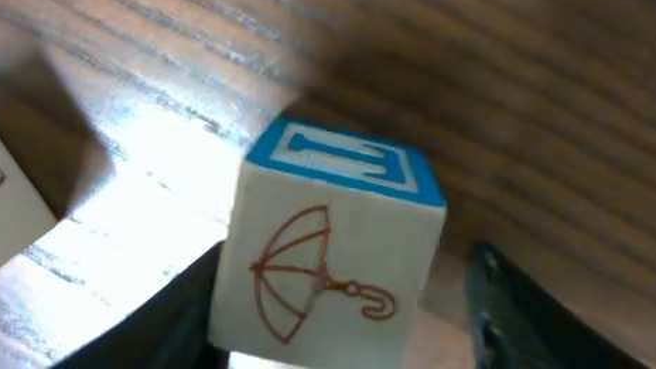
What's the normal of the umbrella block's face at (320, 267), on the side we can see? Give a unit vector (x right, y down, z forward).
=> x=-0.06, y=0.26, z=-0.96
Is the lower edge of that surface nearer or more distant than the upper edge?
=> More distant
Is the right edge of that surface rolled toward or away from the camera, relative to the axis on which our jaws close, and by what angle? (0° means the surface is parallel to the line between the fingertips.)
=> 1 deg toward the camera
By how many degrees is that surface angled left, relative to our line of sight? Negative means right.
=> 4
